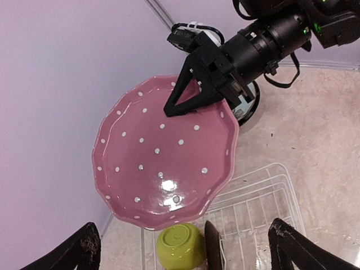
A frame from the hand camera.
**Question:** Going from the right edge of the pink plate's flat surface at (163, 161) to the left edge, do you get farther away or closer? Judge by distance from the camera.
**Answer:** Farther away

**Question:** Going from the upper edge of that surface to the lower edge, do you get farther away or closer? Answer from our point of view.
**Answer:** Closer

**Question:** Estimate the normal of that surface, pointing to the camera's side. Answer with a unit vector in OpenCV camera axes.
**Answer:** [-0.36, -0.33, -0.87]

